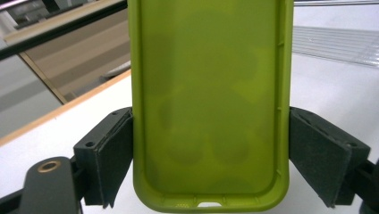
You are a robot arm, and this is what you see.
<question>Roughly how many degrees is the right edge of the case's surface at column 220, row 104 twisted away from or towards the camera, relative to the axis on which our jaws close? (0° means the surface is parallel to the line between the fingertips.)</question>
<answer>3 deg towards the camera</answer>
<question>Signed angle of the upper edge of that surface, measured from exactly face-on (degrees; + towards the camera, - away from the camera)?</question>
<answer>-2</answer>
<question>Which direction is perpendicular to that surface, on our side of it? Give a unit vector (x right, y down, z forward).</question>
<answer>(-0.05, -0.02, -1.00)</answer>
